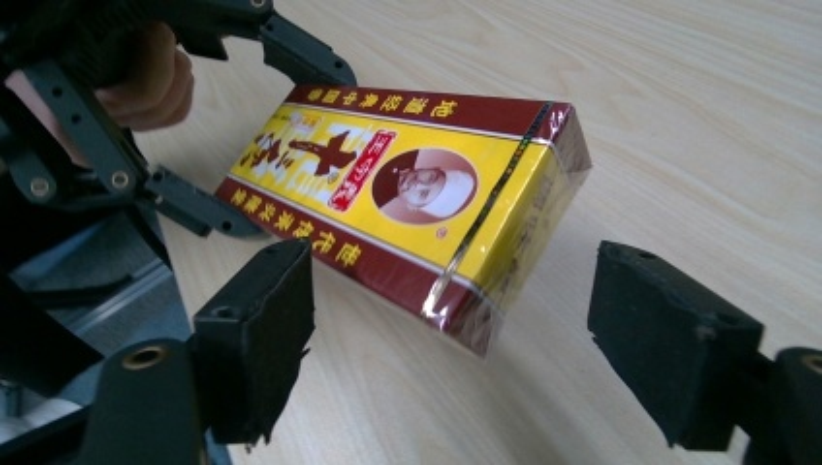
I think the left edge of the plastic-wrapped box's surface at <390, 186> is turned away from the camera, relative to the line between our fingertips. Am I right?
yes
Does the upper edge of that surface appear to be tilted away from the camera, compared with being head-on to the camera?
yes
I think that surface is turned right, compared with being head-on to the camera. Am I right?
no
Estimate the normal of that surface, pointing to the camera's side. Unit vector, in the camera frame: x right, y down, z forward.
[-0.50, -0.46, -0.73]
